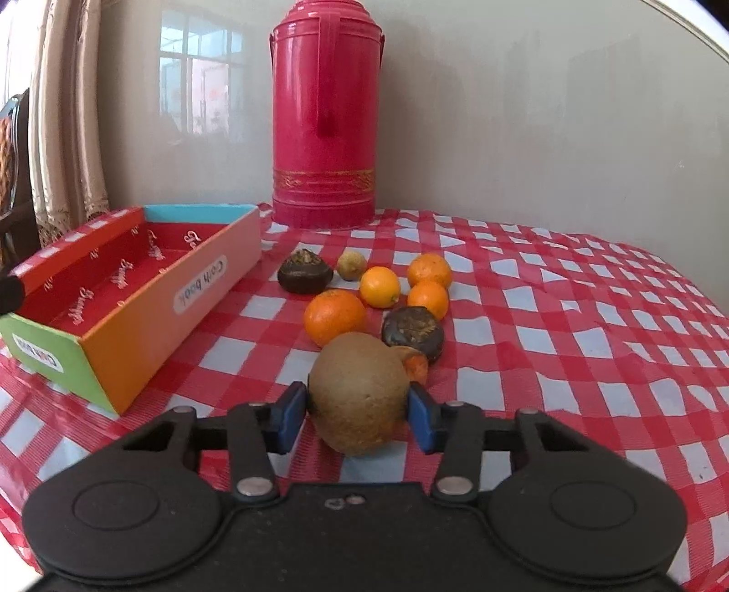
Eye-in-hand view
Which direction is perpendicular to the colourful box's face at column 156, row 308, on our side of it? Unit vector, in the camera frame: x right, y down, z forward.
(0.99, 0.14, -0.10)
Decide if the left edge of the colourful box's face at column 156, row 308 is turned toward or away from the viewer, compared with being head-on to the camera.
Toward
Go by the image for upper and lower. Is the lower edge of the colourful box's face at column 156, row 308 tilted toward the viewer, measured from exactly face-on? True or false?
False
